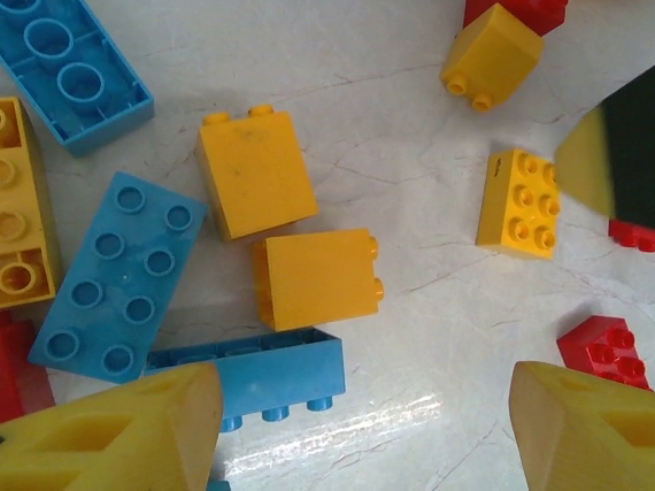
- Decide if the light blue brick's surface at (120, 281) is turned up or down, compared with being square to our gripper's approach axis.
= Up
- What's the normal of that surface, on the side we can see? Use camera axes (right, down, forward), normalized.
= (0.33, -0.07, -0.94)
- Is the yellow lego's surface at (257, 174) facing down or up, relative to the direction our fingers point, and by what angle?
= 32 degrees up
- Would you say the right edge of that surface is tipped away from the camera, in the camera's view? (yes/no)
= Yes
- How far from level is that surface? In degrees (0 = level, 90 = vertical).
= 0 degrees
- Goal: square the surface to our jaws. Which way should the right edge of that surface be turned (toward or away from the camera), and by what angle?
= Turn it 23 degrees toward the camera
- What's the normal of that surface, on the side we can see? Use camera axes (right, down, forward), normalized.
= (0.32, -0.05, -0.95)
